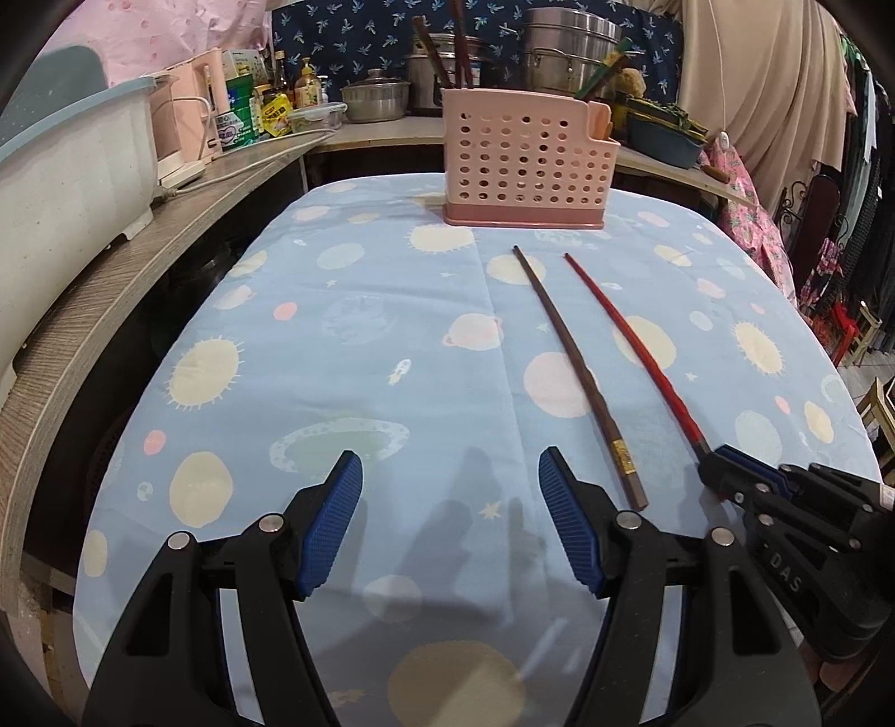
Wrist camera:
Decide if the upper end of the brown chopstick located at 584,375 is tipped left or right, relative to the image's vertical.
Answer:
left
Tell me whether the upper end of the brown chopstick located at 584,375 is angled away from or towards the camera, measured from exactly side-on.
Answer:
away
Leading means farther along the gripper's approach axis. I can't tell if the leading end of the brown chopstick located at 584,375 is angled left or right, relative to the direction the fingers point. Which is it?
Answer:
left
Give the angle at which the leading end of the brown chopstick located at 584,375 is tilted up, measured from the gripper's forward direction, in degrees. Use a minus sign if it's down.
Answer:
32
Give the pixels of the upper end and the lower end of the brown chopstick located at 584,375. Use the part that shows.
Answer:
514,246 and 641,510
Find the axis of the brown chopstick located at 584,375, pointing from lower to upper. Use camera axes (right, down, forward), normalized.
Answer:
[-0.13, -0.73, 0.67]
